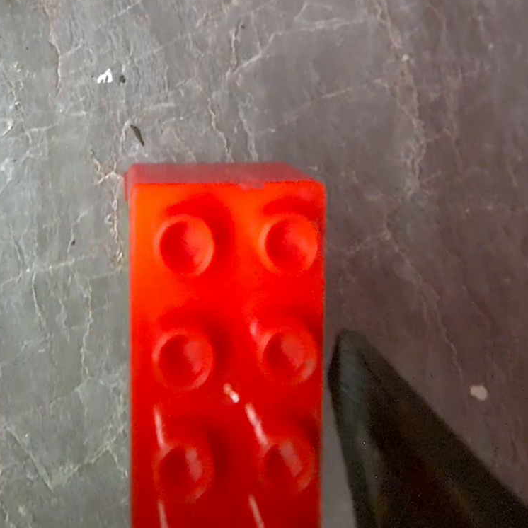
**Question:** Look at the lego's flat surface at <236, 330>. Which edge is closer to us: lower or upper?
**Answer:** upper

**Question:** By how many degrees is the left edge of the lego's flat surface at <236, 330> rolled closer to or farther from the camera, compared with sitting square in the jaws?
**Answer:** closer by 4 degrees

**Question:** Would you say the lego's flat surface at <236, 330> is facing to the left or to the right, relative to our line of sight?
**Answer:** right

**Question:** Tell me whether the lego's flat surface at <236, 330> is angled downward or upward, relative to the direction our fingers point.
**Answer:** up

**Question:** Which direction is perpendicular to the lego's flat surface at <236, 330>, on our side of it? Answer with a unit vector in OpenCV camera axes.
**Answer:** (0.27, 0.27, -0.92)

